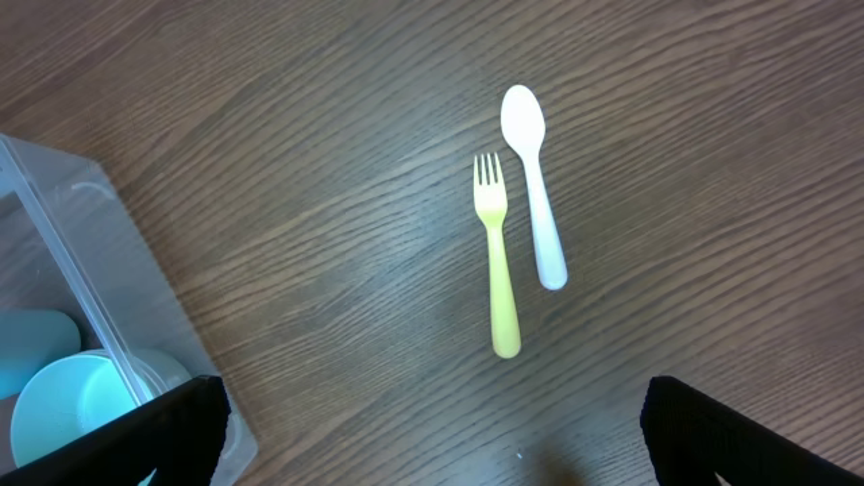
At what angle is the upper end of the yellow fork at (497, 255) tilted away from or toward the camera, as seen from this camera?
toward by 3 degrees

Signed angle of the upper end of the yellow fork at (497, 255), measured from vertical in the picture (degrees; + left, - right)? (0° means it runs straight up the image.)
6

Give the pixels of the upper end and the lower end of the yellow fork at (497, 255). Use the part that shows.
(486, 154) and (508, 358)

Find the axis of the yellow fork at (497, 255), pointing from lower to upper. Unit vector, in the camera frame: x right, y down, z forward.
[-0.11, -0.99, 0.00]

